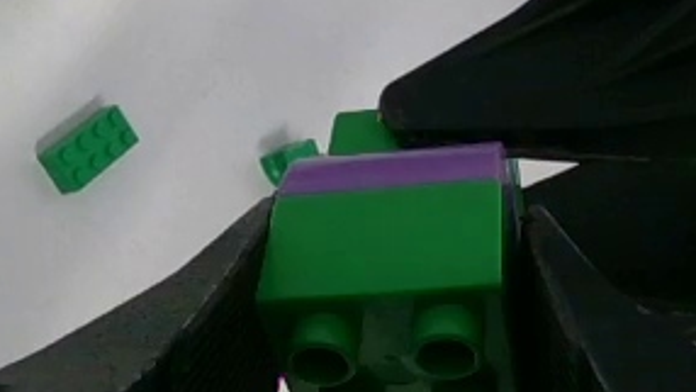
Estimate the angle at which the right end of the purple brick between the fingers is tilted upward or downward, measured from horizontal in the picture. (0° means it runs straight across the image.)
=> upward by 5°
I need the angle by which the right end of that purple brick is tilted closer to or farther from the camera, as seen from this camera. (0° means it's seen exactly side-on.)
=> closer to the camera by 3°
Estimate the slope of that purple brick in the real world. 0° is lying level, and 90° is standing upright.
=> 55°
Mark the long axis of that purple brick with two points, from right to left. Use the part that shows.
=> (507, 159) and (280, 179)
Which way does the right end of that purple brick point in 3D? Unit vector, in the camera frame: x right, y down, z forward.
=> x=0.99, y=-0.08, z=-0.11
